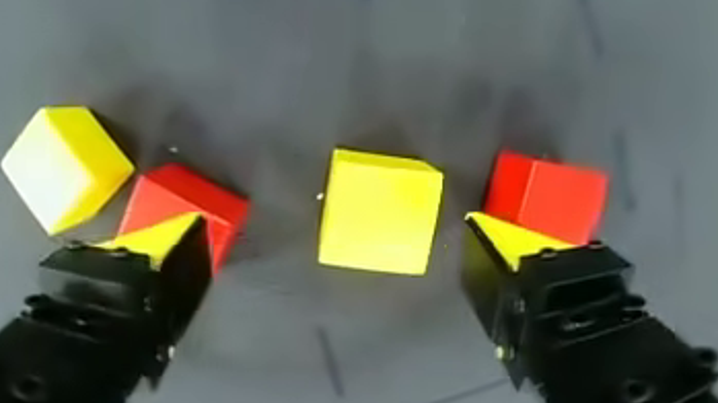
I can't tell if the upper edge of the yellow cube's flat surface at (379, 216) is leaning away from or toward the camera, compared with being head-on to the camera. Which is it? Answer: Toward
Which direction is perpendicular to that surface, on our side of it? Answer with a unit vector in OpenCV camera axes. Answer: (0.04, 0.22, -0.98)
